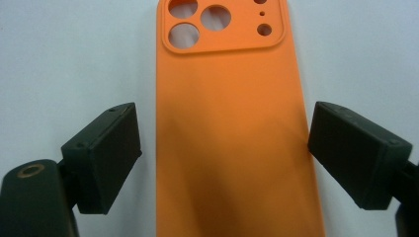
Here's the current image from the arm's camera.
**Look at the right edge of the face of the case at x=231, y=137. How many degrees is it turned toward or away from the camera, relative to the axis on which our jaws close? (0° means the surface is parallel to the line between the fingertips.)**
3 degrees toward

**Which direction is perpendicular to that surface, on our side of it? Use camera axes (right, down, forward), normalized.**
(-0.04, -0.22, -0.97)

